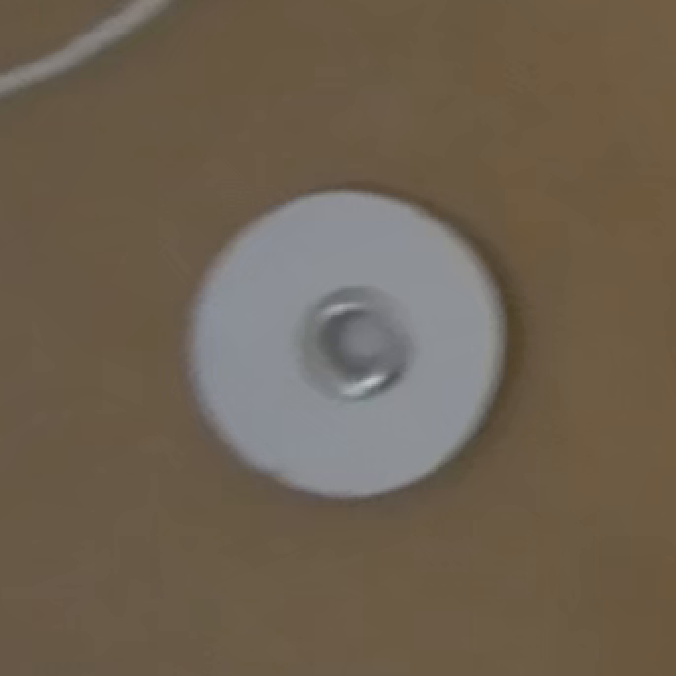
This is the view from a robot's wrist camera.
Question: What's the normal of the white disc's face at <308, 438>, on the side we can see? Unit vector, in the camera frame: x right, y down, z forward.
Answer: (-0.28, -0.07, -0.96)

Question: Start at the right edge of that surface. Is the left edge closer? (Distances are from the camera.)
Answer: No

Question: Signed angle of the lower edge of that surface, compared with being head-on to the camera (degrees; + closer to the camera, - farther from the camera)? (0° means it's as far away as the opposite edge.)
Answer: 0

